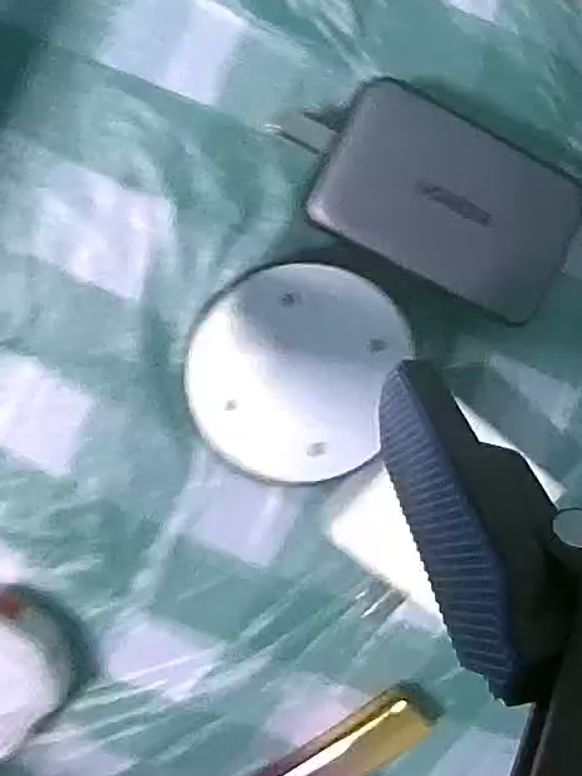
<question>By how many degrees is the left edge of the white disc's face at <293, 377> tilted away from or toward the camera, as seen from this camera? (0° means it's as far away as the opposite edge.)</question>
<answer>Toward by 4 degrees.</answer>
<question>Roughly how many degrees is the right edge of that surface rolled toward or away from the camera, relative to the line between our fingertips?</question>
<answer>Toward by 5 degrees.</answer>
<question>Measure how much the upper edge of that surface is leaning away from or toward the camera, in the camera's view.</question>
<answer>Toward by 13 degrees.</answer>
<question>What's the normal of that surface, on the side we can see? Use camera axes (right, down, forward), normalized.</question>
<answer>(0.06, 0.23, -0.97)</answer>
